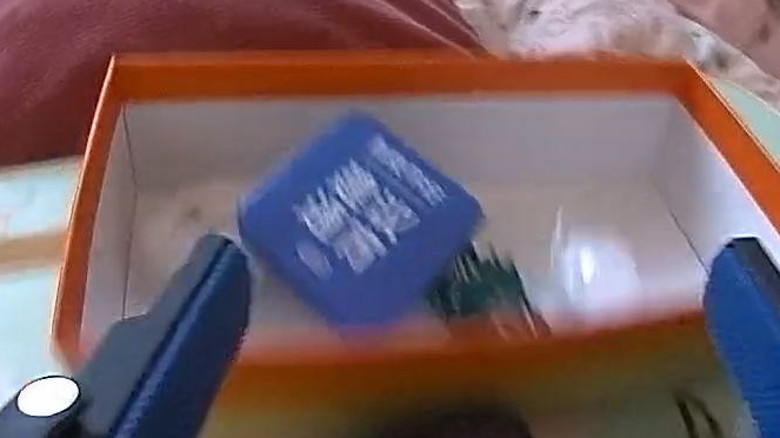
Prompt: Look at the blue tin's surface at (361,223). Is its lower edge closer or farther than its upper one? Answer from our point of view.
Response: closer

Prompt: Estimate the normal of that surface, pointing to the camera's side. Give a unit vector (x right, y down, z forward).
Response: x=0.10, y=-0.44, z=-0.89

